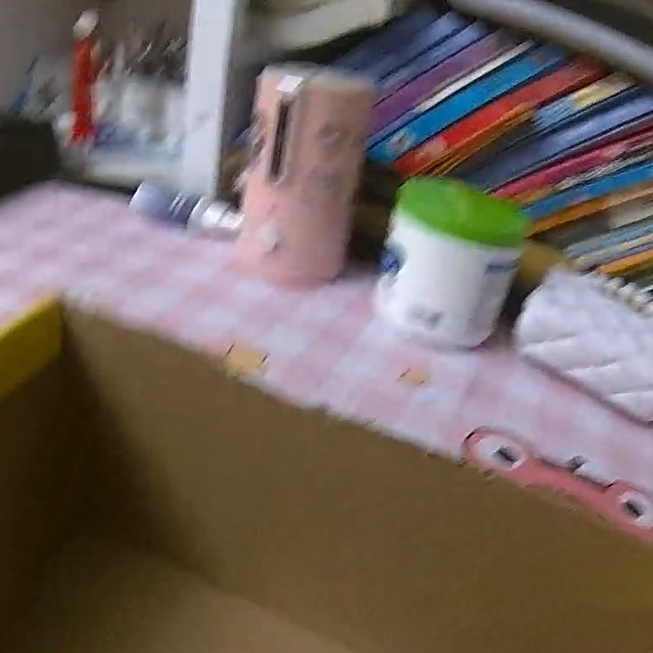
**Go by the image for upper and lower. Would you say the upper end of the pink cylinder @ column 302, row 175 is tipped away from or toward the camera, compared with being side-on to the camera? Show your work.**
Ends: upper column 319, row 67; lower column 286, row 285
Axis, lower to upper (right, down, forward): (0.15, -0.86, -0.49)
Result: Toward

